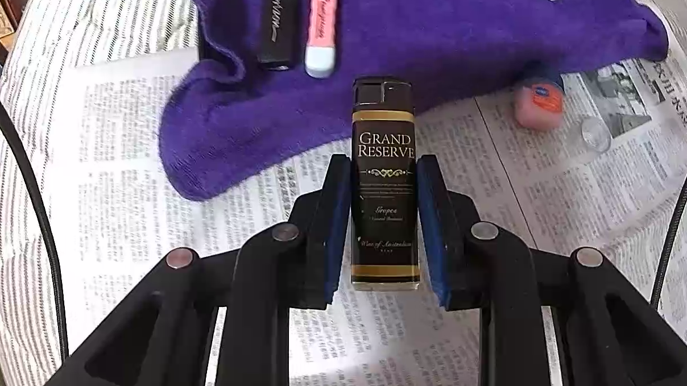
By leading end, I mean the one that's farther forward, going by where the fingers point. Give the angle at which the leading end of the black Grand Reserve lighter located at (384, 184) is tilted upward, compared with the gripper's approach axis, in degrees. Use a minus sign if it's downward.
47
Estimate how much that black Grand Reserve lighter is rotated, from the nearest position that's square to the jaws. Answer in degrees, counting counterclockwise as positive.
-1
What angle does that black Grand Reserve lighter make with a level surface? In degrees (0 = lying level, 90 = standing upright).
4 degrees
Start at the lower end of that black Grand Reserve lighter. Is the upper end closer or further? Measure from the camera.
further
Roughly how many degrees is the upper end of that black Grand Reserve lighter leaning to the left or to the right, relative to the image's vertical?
0 degrees
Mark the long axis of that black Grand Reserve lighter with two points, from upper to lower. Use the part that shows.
(385, 77) and (384, 289)
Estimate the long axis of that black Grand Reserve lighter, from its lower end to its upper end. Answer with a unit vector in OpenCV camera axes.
(0.04, -0.99, 0.14)
